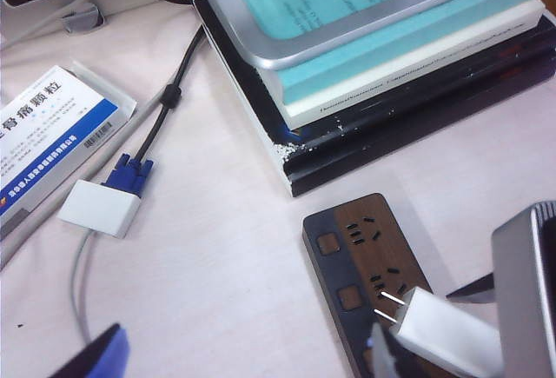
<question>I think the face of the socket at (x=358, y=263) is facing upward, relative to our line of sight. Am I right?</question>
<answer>yes</answer>
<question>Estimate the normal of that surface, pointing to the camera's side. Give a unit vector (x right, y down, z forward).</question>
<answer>x=-0.07, y=-0.40, z=-0.91</answer>
